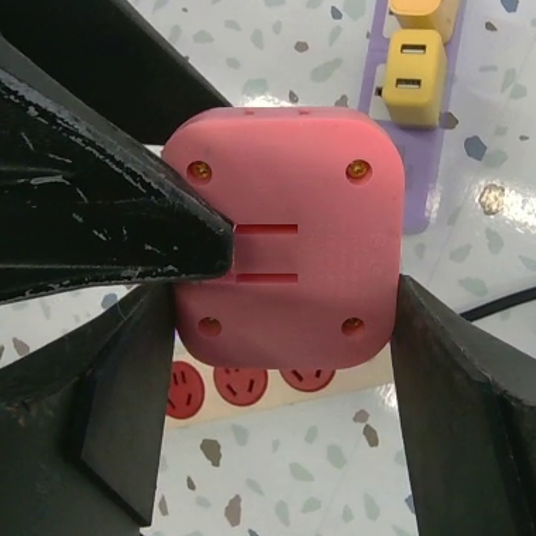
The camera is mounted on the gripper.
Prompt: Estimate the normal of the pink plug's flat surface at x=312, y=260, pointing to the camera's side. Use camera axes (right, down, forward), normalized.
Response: (-0.06, 0.42, -0.90)

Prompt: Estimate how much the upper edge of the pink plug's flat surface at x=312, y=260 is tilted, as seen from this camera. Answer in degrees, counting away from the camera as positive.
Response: -24

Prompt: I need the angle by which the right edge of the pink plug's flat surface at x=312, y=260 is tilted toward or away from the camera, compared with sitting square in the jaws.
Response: 2 deg toward the camera

